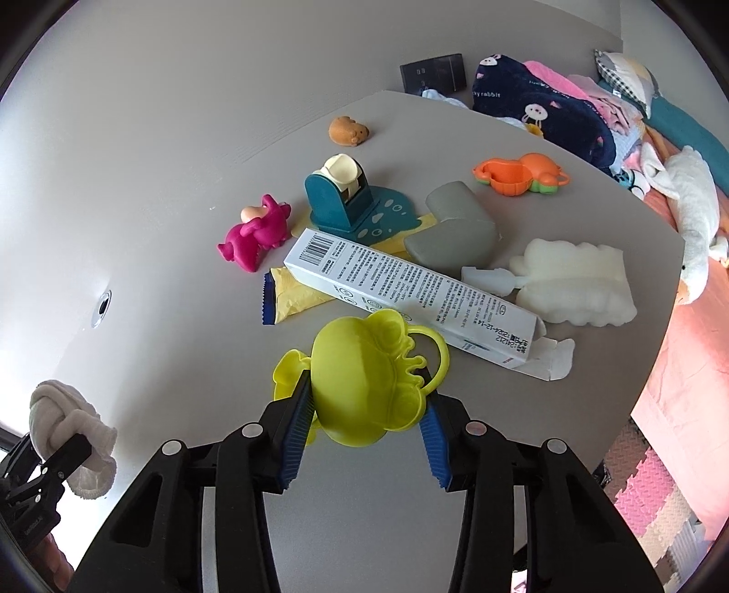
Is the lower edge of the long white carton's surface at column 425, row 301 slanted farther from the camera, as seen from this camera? No
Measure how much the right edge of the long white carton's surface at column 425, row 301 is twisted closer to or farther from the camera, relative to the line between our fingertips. 7 deg closer to the camera
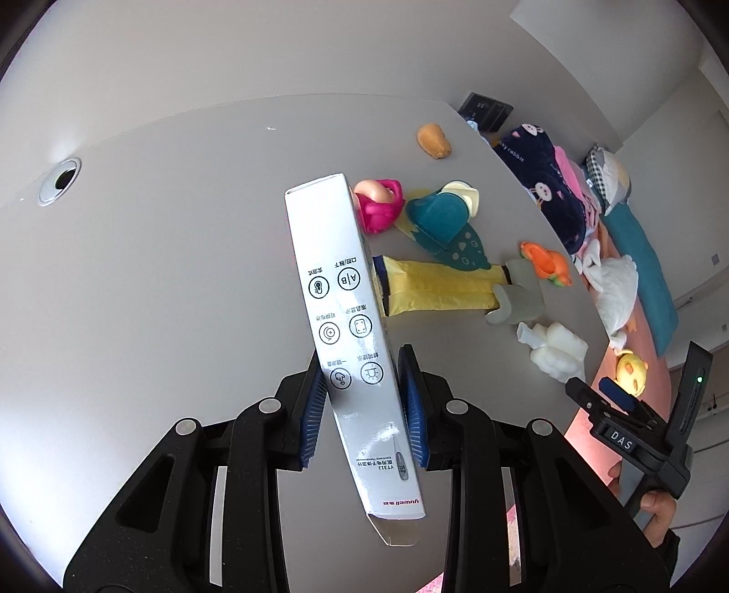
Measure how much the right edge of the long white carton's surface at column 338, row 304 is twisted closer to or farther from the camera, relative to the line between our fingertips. 8 deg closer to the camera
